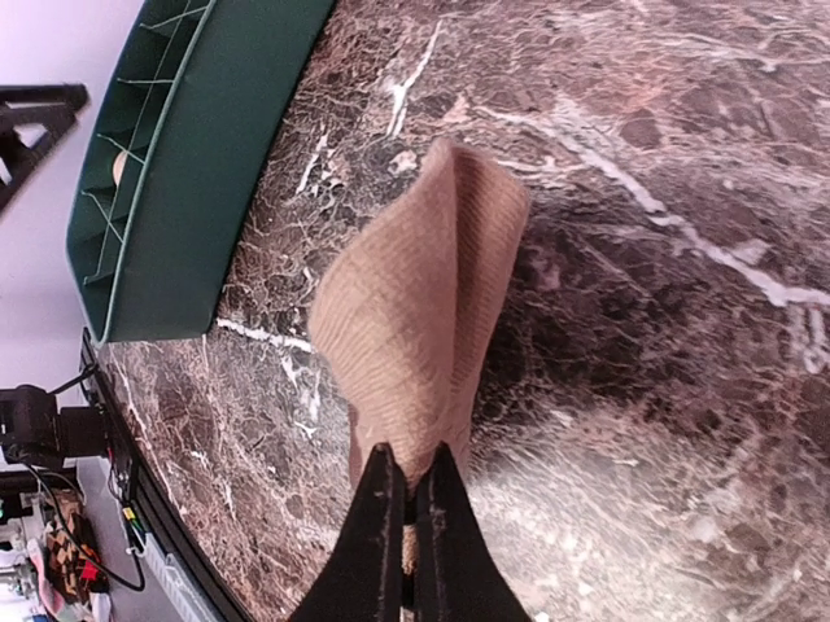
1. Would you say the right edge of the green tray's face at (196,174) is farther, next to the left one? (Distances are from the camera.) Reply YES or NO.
YES
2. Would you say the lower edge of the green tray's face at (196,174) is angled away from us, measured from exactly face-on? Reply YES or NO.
YES
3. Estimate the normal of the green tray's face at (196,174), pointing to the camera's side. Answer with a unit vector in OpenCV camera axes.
[0.78, 0.44, -0.45]
